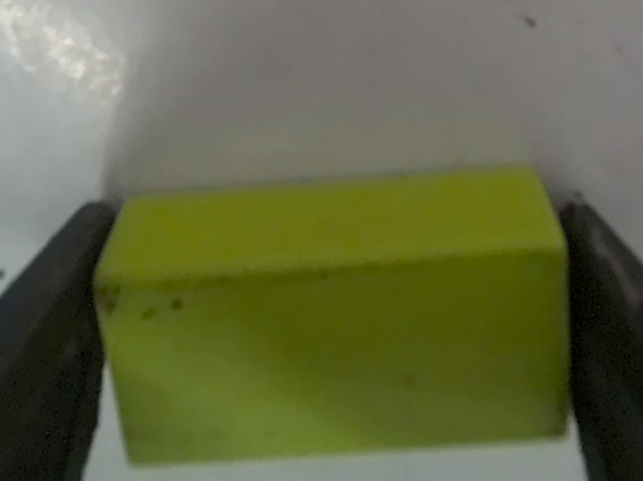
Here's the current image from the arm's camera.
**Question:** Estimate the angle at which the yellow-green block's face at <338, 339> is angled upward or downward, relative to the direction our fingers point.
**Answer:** 17 degrees upward.

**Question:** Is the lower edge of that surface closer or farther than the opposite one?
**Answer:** Farther.

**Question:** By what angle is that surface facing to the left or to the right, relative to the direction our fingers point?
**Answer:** 0 degrees.

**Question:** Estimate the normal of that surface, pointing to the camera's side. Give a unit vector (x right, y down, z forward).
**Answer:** x=-0.01, y=0.61, z=-0.79

